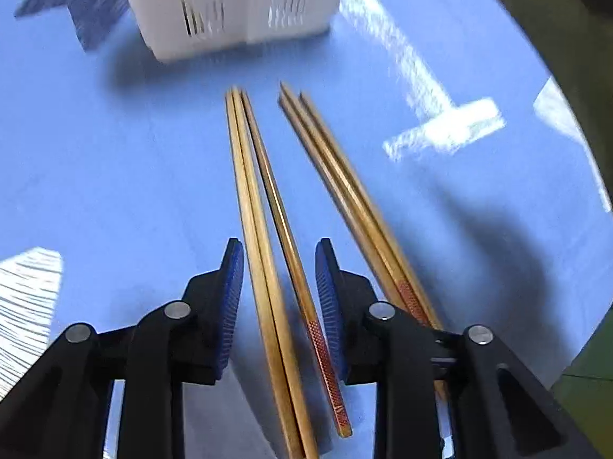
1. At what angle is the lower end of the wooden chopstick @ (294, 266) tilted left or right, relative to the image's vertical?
Right by 17 degrees
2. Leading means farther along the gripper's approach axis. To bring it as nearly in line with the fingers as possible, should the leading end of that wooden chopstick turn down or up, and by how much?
Turn it down by 57 degrees
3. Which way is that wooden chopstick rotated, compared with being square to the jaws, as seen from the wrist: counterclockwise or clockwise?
Counterclockwise
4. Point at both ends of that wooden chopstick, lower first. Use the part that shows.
(347, 437) and (243, 90)
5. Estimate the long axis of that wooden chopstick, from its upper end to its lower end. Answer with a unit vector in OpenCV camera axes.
x=0.30, y=0.95, z=-0.09
